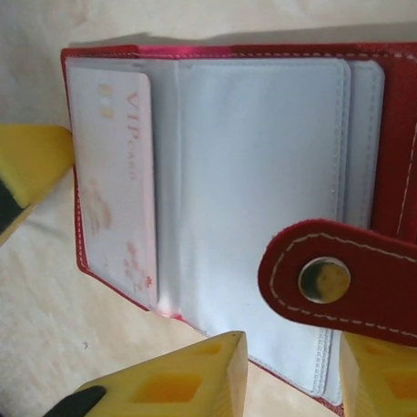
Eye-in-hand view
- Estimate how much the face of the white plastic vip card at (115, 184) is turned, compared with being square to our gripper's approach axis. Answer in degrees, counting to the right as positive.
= -36
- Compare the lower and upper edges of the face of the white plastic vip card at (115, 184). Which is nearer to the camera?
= The upper edge
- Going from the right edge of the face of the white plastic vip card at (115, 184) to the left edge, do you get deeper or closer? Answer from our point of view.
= Deeper
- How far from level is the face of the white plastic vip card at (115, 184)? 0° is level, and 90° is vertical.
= 2 deg
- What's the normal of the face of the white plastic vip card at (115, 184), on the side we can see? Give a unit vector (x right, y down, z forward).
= [-0.75, 0.19, -0.64]
